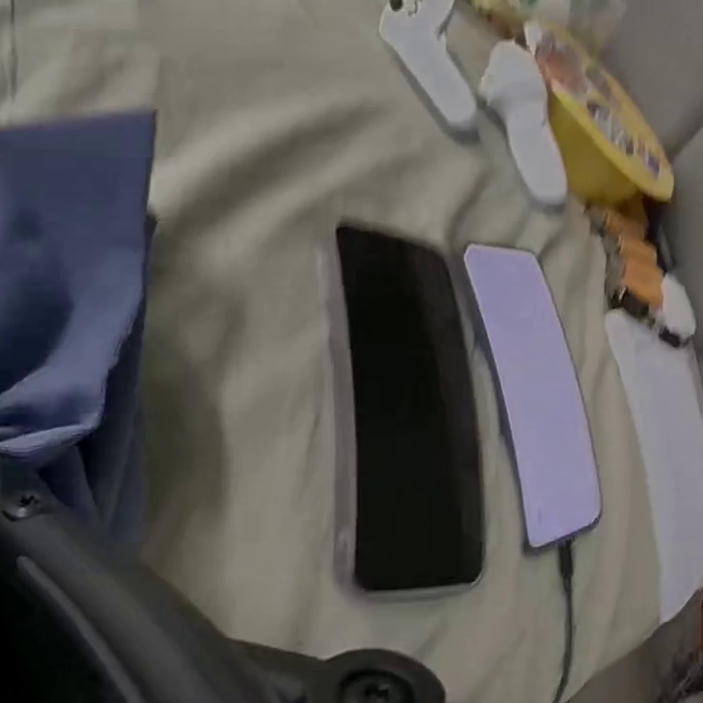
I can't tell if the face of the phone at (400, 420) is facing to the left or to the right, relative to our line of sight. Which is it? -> Right.
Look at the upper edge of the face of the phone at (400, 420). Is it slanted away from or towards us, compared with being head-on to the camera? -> Away.
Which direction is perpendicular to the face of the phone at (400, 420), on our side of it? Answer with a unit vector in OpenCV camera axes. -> x=0.59, y=-0.38, z=-0.71
